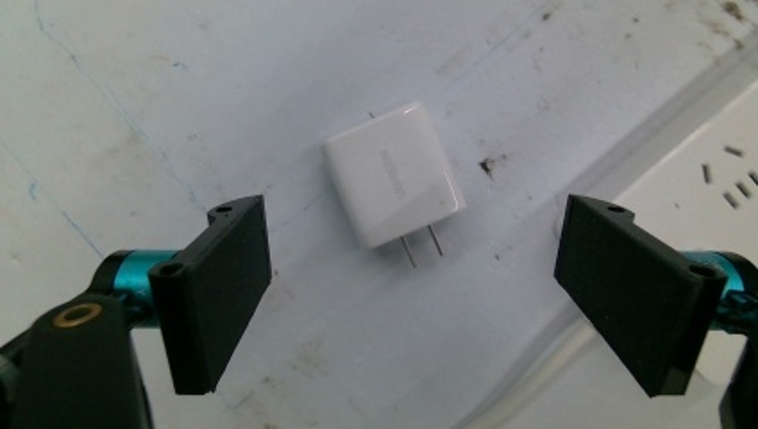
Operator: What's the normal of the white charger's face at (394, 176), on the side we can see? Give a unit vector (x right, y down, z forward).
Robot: (-0.07, 0.00, -1.00)
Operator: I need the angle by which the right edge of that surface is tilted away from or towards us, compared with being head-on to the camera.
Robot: towards by 2 degrees
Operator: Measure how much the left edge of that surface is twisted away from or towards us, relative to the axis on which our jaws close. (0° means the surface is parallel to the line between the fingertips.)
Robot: away by 4 degrees
